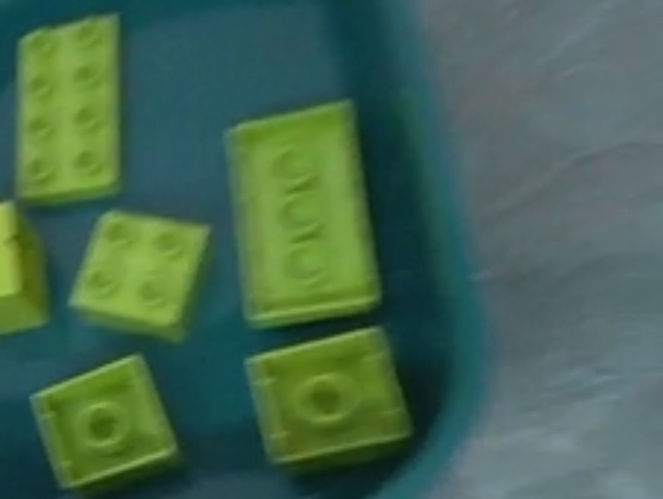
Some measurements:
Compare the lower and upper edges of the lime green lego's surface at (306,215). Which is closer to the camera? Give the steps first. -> Normal (right, down, forward): [-0.11, -0.37, -0.92]
Result: Lower
